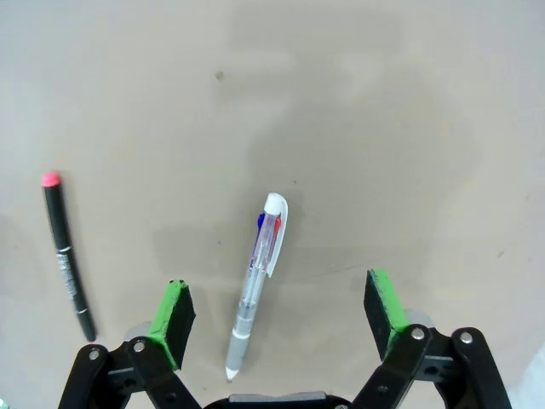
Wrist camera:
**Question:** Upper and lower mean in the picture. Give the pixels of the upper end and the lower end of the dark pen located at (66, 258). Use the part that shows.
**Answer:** (50, 173) and (92, 341)

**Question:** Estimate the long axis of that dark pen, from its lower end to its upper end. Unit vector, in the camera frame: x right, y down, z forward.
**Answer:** [0.08, -0.93, -0.36]

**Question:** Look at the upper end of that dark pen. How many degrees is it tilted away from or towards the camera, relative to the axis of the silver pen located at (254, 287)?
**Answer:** away by 7°

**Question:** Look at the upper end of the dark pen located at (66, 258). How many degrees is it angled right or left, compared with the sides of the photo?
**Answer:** left by 14°

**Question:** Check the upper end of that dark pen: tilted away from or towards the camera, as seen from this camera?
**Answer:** towards

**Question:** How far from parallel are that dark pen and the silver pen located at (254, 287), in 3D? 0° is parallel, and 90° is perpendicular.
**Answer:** 10°

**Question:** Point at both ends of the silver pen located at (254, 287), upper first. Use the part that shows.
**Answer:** (281, 194) and (227, 380)

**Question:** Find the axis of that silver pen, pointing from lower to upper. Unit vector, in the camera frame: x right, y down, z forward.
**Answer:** [0.25, -0.90, -0.36]

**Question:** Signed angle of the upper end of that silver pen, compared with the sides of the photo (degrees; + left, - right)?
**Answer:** -16

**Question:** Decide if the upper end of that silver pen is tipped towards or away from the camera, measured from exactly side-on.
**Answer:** towards

